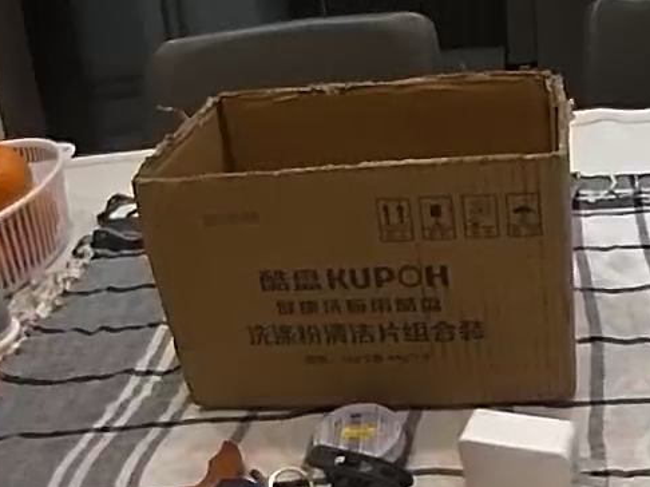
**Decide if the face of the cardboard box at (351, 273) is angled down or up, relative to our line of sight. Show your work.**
Normal (right, down, forward): x=-0.23, y=0.49, z=-0.84
Result: Down.

